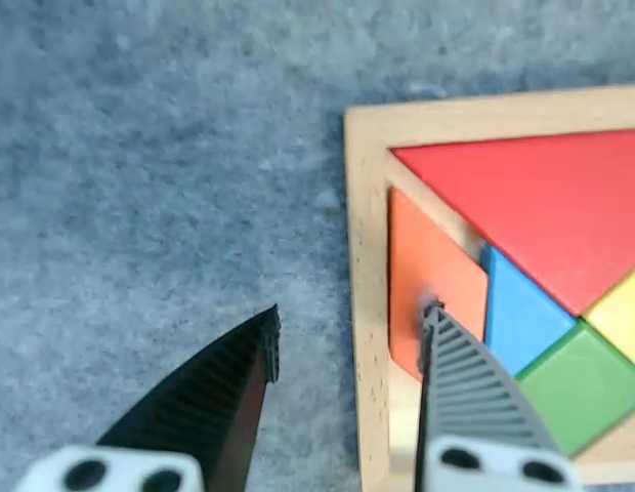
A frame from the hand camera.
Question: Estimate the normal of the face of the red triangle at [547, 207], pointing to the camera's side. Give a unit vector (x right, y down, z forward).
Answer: (0.03, 0.34, -0.94)

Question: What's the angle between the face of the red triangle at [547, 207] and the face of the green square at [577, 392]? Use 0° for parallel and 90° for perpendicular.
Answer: 2 deg

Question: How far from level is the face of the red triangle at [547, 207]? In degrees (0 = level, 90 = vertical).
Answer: 2 deg

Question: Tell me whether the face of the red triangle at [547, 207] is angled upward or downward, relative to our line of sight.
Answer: downward

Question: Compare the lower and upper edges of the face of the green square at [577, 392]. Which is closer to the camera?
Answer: the upper edge

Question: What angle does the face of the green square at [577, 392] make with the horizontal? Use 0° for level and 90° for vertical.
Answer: 2 deg

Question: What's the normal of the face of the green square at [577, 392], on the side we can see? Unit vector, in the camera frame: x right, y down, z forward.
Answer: (0.03, 0.38, -0.93)

